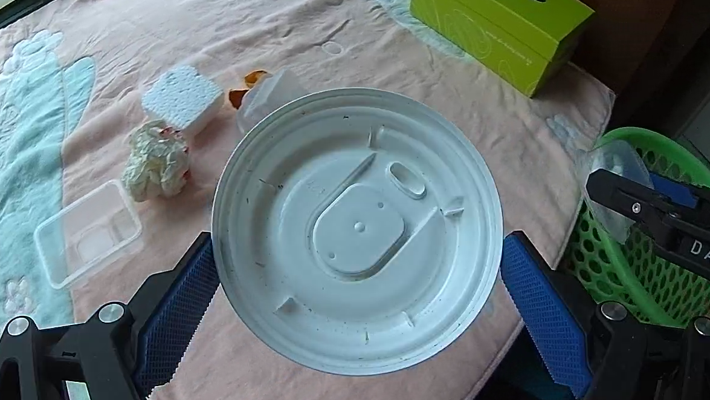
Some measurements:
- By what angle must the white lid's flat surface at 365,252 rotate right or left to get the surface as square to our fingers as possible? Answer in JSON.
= {"turn": "right", "degrees": 1}
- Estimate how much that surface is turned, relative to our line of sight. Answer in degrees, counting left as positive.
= -1
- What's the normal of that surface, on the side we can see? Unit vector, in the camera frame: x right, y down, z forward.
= (0.00, -0.26, -0.97)
